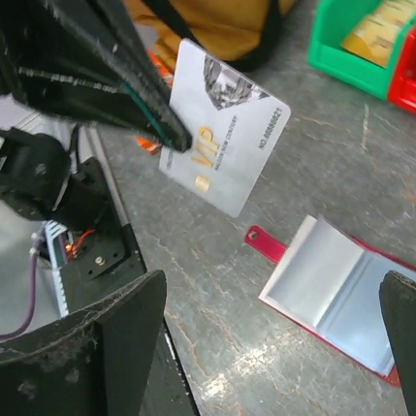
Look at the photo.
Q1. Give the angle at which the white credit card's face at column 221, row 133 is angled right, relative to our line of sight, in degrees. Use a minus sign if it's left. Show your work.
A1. Normal (right, down, forward): [-0.57, 0.52, -0.63]
Result: -37

